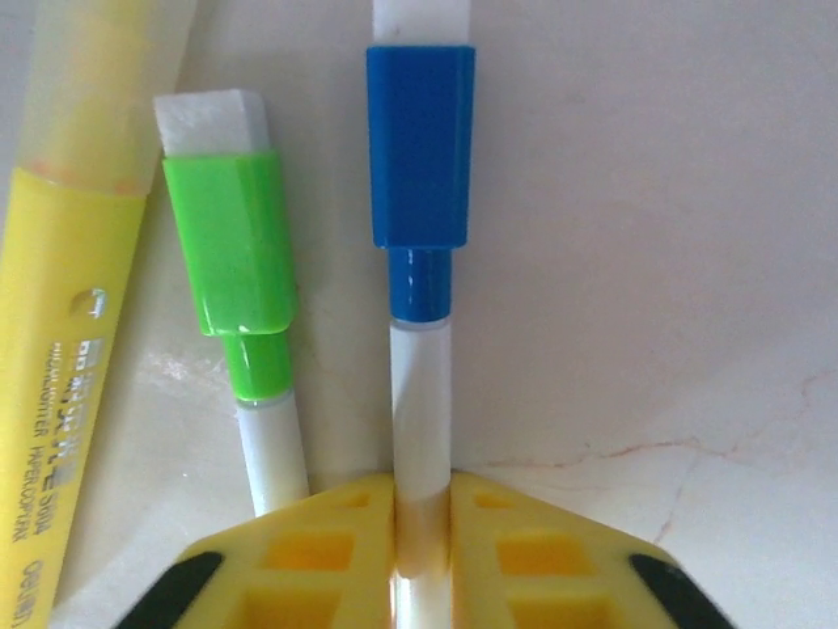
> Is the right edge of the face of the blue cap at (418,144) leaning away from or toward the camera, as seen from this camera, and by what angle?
0°
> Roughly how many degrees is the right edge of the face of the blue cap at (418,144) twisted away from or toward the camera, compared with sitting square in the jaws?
0°
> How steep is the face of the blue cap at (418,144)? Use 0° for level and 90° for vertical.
1°
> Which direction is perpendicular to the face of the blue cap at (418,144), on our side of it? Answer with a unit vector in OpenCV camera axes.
[-0.01, 0.35, -0.94]
